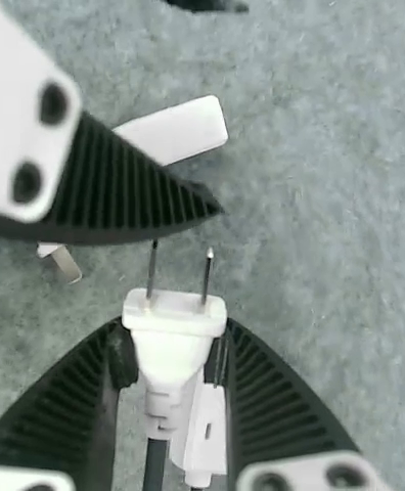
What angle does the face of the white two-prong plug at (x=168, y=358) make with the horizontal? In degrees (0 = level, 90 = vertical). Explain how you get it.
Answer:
Normal (right, down, forward): (0.05, 0.09, -0.99)
Up: (0.31, 0.06, -0.95)
Result: 15°
